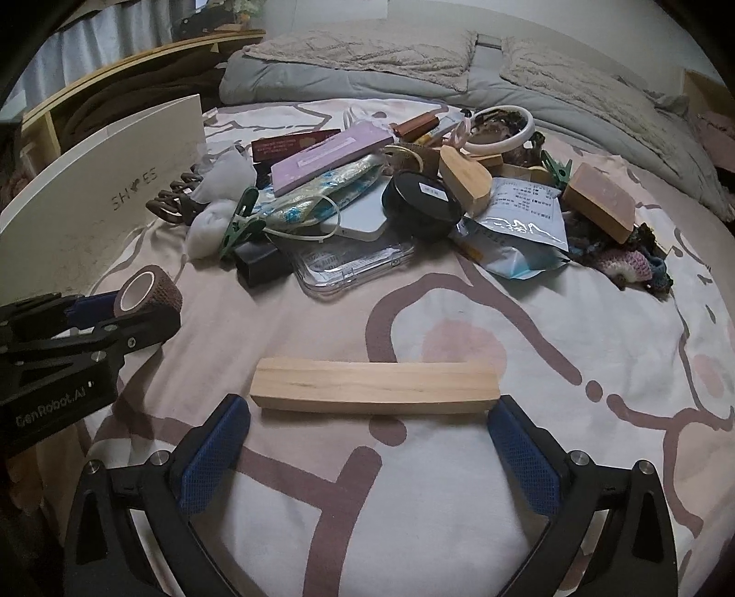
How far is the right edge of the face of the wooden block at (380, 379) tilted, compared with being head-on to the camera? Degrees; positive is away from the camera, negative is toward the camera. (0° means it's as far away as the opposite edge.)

2

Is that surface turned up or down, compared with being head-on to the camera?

up

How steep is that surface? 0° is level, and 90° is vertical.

3 degrees

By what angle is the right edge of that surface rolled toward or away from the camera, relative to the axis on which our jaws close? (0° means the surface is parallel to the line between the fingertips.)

0 degrees

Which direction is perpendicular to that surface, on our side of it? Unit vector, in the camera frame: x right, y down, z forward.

[-0.01, -0.64, -0.77]

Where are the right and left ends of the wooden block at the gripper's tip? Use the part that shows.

(499, 386) and (250, 381)

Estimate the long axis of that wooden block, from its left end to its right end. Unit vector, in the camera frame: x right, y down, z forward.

[1.00, 0.02, -0.03]

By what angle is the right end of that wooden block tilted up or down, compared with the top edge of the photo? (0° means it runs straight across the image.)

down by 1 degree

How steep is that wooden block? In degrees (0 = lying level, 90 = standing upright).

2 degrees

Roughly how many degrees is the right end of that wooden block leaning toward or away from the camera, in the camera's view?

0 degrees

